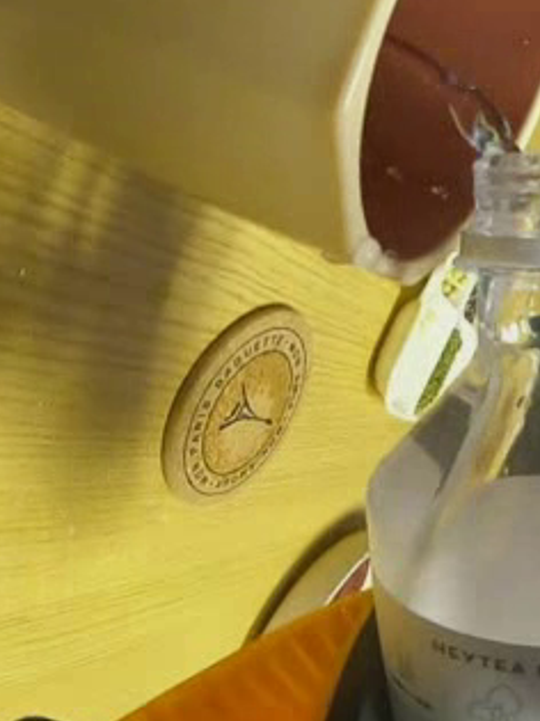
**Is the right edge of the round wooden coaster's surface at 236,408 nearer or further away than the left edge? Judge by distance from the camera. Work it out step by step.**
Normal (right, down, forward): [0.80, 0.33, -0.51]
Result: further away

